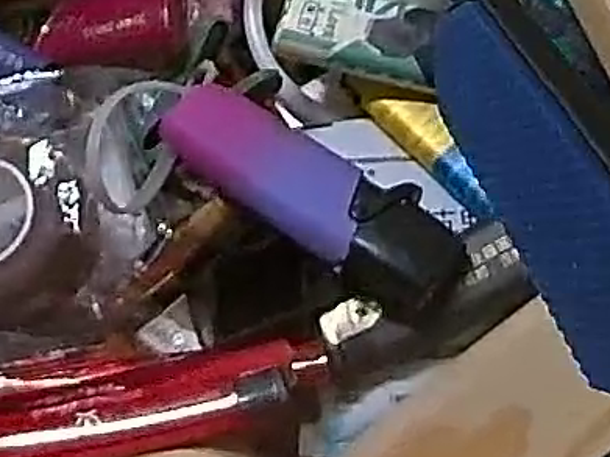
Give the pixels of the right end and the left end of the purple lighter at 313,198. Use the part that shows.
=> 452,290 and 176,100
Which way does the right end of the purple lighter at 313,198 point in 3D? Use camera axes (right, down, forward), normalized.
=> (0.76, 0.58, -0.29)
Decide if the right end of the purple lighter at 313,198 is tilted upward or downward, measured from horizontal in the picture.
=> downward
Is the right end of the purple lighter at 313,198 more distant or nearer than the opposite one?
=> nearer
